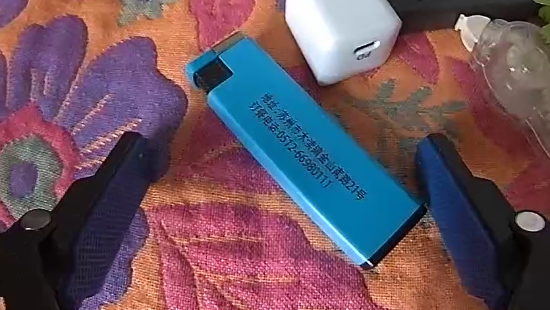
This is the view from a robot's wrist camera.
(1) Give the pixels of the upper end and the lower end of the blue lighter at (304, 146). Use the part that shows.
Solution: (214, 40) and (396, 247)
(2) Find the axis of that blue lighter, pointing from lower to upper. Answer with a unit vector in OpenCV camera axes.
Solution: [-0.61, -0.75, 0.26]
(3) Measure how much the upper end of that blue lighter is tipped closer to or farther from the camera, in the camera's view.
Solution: Farther by 15 degrees
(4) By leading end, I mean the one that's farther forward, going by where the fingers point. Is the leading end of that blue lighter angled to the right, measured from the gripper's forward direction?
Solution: No
